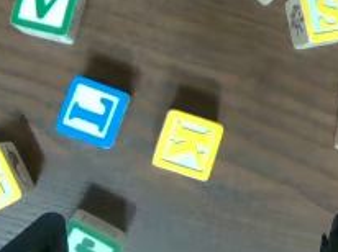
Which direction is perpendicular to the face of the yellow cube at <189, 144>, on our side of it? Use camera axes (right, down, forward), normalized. (0.02, 0.04, -1.00)
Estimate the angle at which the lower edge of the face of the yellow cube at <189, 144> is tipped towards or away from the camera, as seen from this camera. 4 deg away from the camera
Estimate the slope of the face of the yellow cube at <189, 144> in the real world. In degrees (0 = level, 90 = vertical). 2 deg
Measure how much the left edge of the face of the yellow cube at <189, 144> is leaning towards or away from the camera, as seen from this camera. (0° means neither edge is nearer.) 3 deg towards the camera
